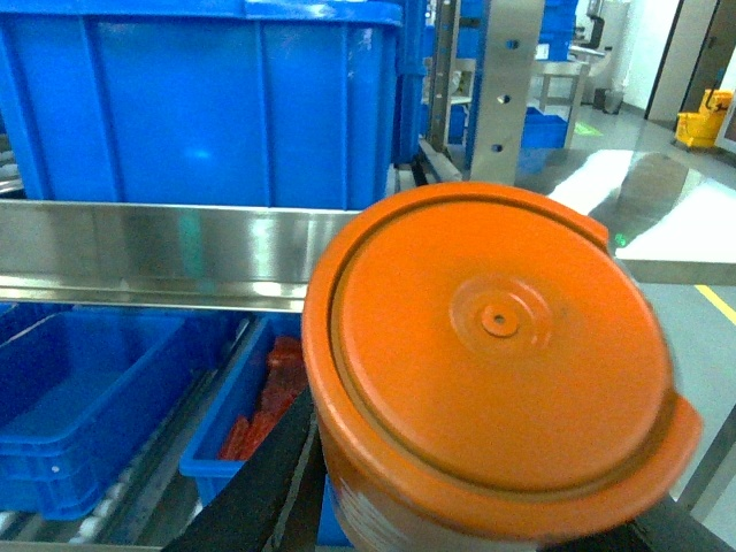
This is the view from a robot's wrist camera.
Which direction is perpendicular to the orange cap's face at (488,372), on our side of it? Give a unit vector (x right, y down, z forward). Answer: (0.02, -0.17, -0.99)
